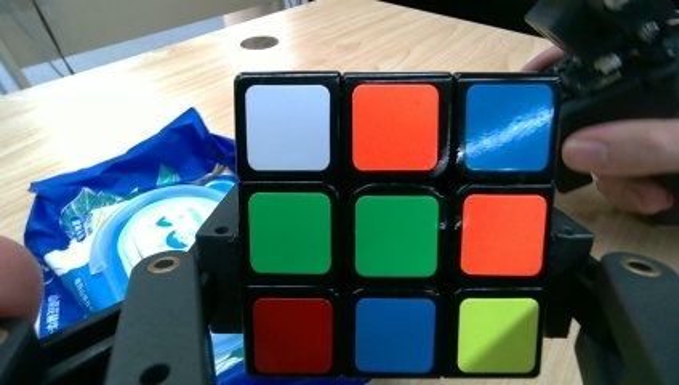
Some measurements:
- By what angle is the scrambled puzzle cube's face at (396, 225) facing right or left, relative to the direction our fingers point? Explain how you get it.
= Normal (right, down, forward): x=-0.05, y=0.12, z=-0.99
Fingers: x=0.00, y=-0.30, z=0.95
Result: left by 3°
